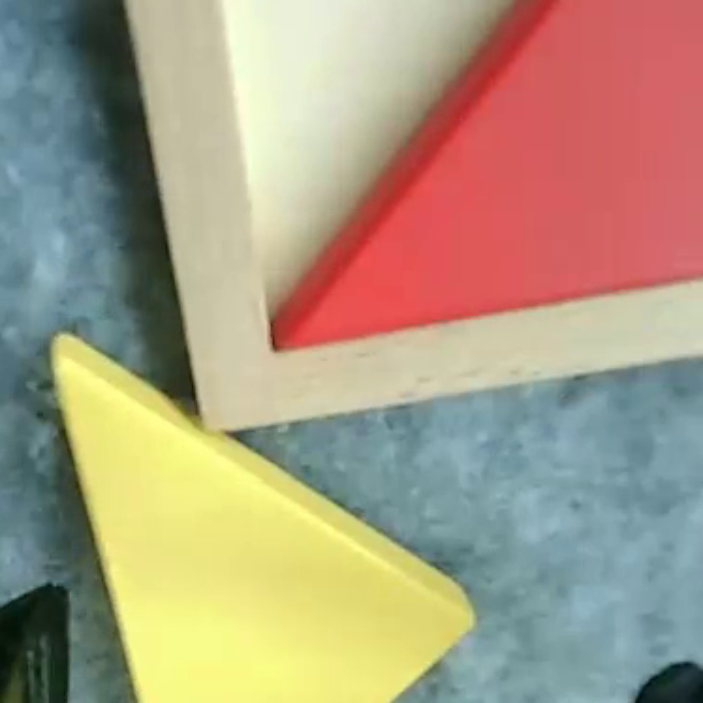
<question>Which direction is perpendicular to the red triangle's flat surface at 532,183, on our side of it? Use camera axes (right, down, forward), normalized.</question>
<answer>x=0.24, y=0.34, z=-0.91</answer>
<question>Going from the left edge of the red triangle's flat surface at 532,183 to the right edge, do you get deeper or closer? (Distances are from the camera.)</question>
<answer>Deeper</answer>
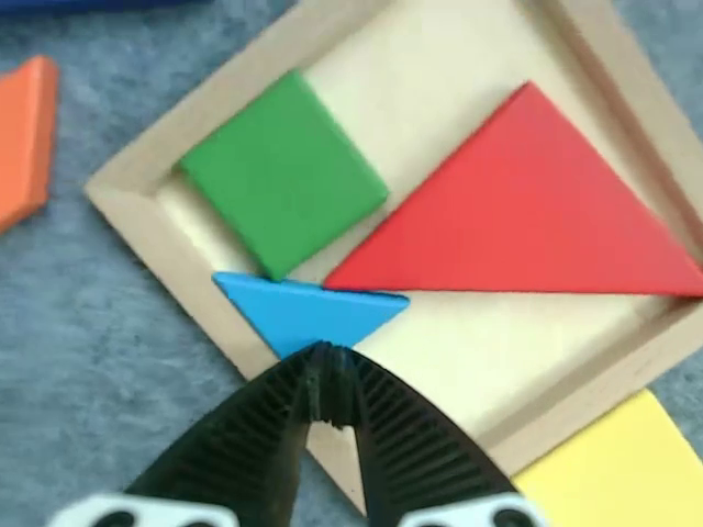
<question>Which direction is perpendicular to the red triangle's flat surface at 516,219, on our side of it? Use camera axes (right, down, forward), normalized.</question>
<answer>x=-0.03, y=0.17, z=-0.99</answer>
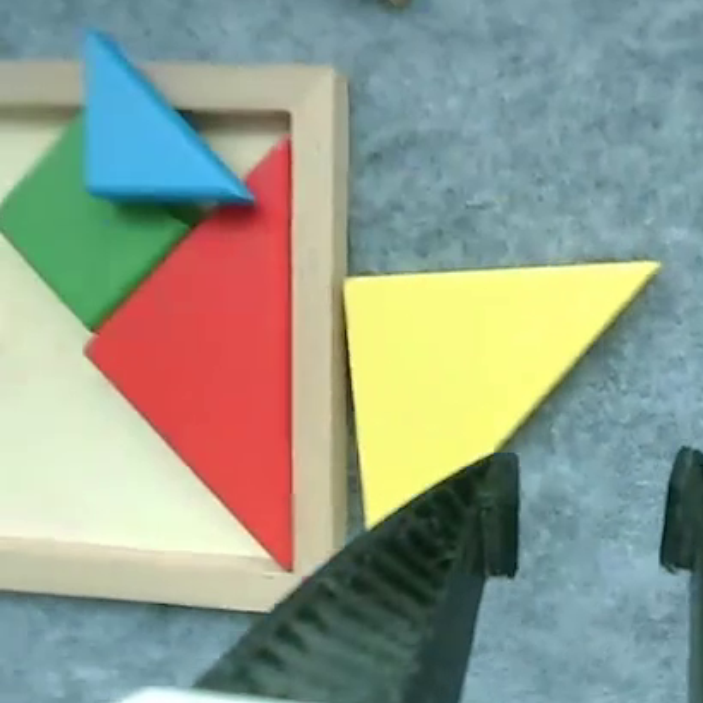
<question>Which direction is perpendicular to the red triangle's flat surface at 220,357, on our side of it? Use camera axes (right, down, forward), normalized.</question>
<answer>x=-0.35, y=0.11, z=-0.93</answer>
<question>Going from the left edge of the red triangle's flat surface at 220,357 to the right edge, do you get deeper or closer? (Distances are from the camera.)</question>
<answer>Closer</answer>
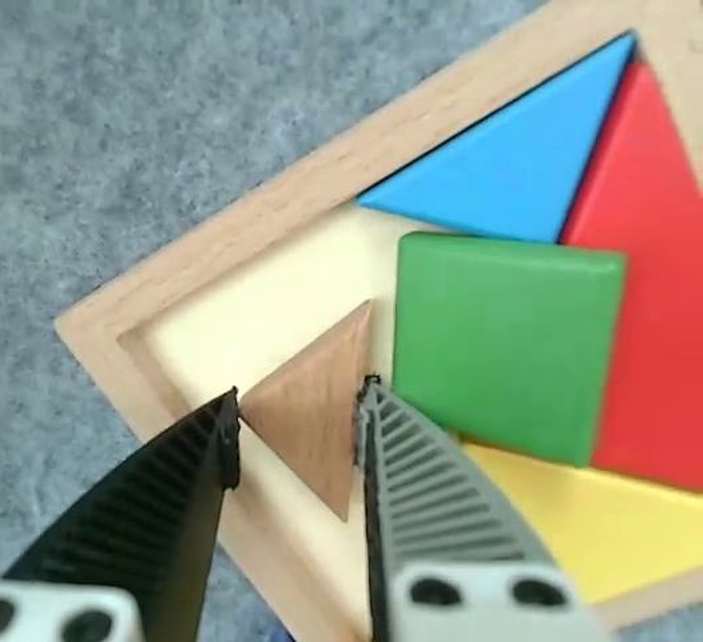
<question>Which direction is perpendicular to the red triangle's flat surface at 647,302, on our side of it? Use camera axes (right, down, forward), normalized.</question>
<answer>x=0.05, y=0.34, z=-0.94</answer>
